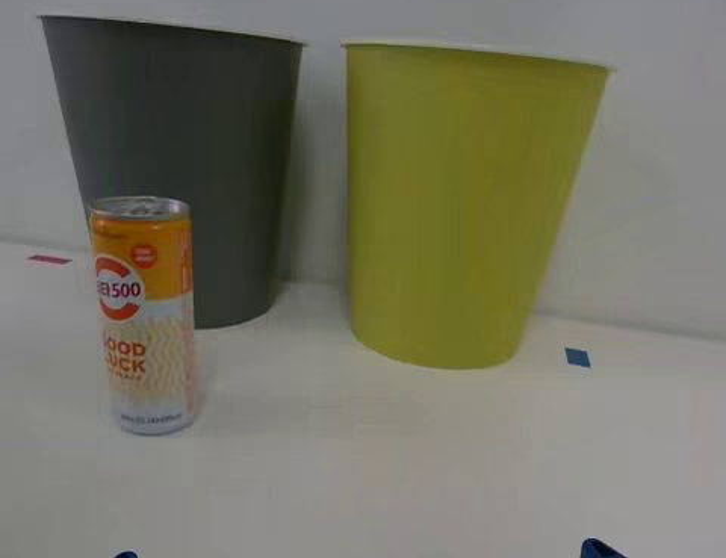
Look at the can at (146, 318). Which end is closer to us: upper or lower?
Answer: Upper.
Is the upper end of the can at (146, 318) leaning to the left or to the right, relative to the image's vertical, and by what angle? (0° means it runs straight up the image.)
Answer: 4 degrees left.
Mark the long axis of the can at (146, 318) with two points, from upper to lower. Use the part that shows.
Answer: (139, 196) and (154, 434)
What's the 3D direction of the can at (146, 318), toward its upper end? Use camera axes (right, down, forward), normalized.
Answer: x=0.10, y=-0.95, z=-0.28
